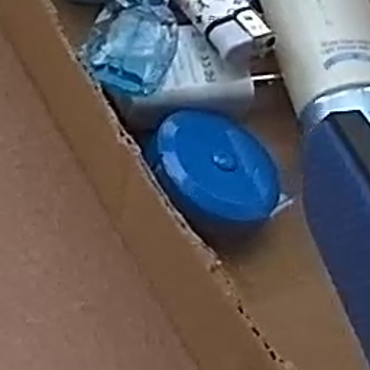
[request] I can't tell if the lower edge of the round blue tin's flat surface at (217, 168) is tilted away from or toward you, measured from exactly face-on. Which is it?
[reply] Toward.
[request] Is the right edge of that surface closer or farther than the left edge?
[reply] Farther.
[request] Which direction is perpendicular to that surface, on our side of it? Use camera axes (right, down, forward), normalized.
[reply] [0.49, -0.53, -0.69]
